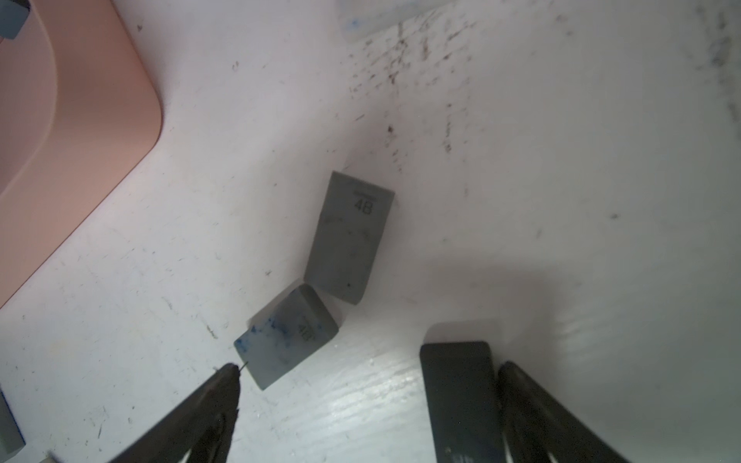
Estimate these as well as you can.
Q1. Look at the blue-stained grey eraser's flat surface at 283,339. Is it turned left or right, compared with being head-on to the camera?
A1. left

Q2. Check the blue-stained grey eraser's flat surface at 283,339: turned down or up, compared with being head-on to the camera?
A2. down

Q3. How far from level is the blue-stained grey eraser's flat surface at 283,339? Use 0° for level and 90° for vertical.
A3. 1°

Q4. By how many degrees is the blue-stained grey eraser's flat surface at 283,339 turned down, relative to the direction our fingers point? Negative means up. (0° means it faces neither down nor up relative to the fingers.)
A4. -21

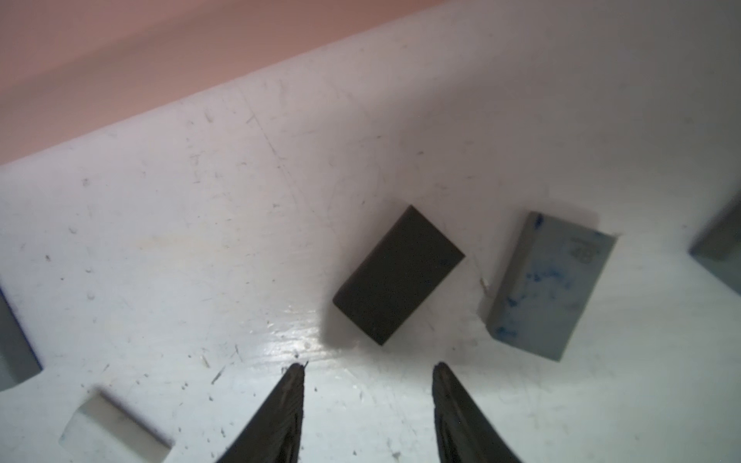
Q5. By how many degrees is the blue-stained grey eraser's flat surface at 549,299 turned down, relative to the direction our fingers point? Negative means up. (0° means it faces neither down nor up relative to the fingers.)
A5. -19

